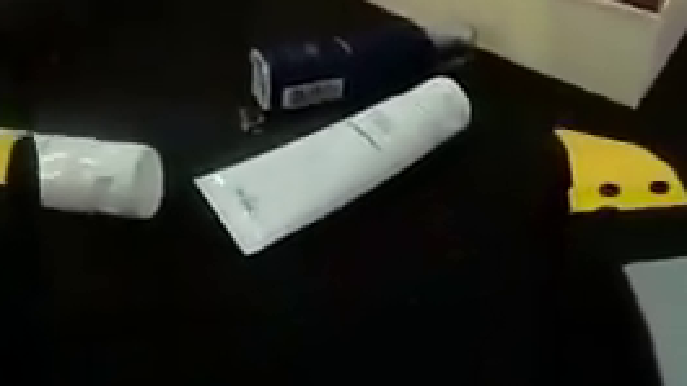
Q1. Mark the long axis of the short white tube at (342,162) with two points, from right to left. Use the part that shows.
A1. (464,92) and (215,221)

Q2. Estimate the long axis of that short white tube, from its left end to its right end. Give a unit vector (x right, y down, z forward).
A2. [0.84, -0.47, 0.27]

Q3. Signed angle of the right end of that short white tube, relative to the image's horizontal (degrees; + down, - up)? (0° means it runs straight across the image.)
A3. -27

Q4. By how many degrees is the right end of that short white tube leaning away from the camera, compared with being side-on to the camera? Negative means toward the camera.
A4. 18

